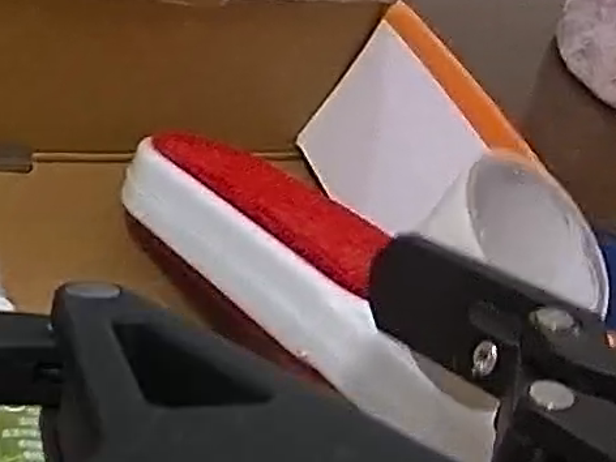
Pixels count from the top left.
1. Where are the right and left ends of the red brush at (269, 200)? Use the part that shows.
(380, 271) and (156, 129)
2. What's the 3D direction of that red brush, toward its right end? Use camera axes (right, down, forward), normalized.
[0.71, 0.43, -0.56]
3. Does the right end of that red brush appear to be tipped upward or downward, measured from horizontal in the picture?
Down
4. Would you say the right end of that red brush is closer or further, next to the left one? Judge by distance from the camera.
Closer
